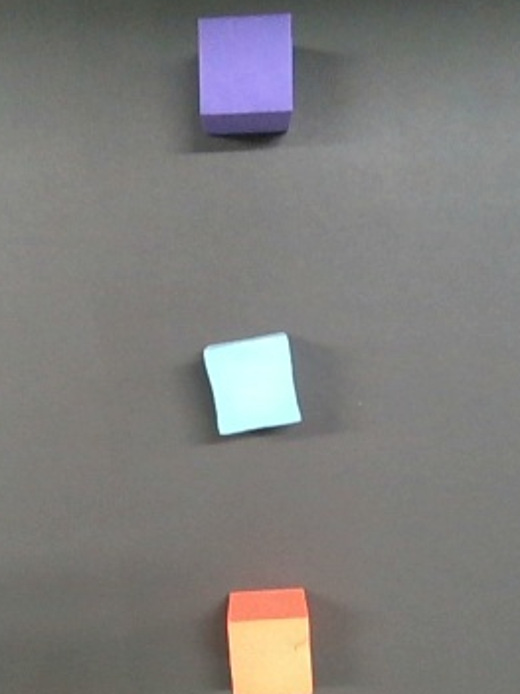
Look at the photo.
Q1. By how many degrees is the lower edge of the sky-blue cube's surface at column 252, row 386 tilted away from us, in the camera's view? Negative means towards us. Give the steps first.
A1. Normal (right, down, forward): (0.02, 0.02, -1.00)
Result: 4

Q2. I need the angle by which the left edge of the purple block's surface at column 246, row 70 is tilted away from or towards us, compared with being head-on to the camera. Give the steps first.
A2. Normal (right, down, forward): (0.02, 0.04, -1.00)
Result: 0 degrees

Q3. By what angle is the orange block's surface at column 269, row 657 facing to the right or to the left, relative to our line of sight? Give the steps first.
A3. Normal (right, down, forward): (0.01, 0.02, -1.00)
Result: 1 degree right

